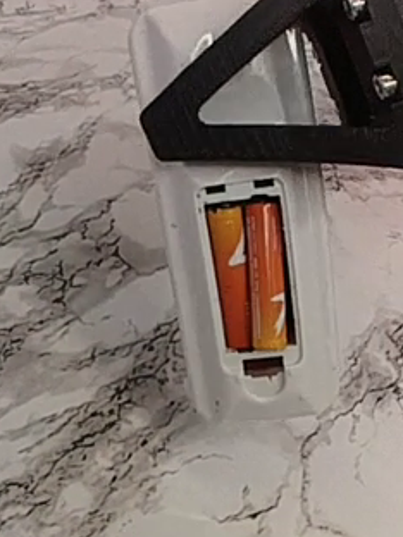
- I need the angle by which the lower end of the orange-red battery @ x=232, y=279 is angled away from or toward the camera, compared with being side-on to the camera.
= 13 degrees away
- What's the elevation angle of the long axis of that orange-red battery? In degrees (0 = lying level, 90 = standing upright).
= 50 degrees
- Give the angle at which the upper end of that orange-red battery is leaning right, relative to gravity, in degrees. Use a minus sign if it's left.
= -34
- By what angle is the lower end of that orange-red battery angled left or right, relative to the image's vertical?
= 6 degrees right
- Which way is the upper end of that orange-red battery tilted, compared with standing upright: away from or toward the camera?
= Away
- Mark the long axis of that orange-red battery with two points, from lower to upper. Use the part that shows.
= x=239, y=351 and x=223, y=207
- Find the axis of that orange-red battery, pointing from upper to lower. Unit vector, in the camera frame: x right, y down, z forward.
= (0.12, 0.97, 0.20)
